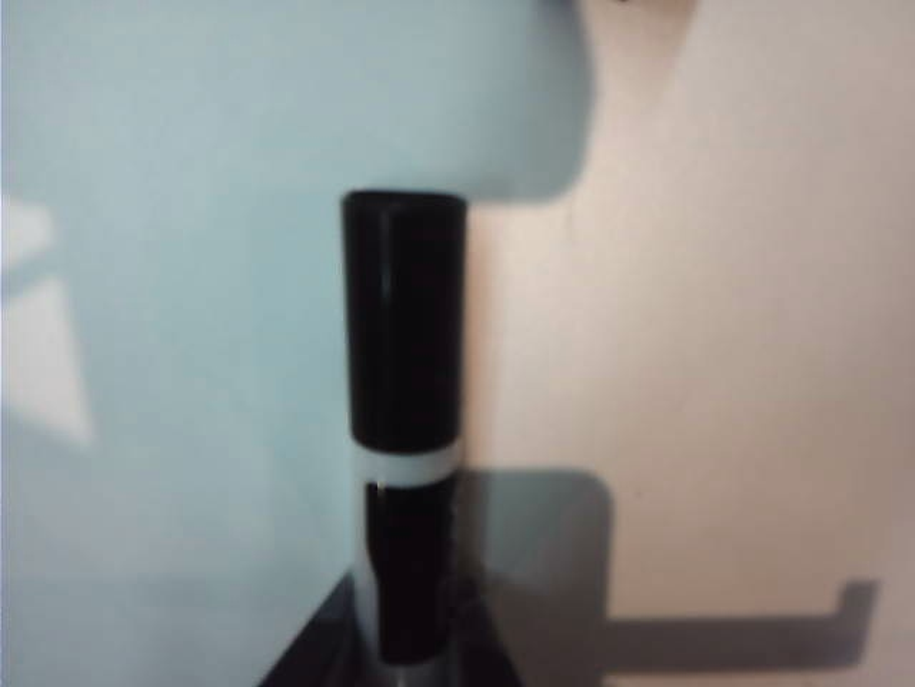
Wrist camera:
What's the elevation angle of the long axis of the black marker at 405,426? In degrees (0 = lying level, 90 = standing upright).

3°

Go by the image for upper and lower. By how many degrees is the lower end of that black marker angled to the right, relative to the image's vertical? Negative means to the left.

-1

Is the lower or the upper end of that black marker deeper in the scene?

lower

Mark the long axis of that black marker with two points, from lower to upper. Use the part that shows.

401,686 and 409,192

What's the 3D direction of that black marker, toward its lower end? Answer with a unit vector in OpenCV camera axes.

x=-0.04, y=0.96, z=0.26

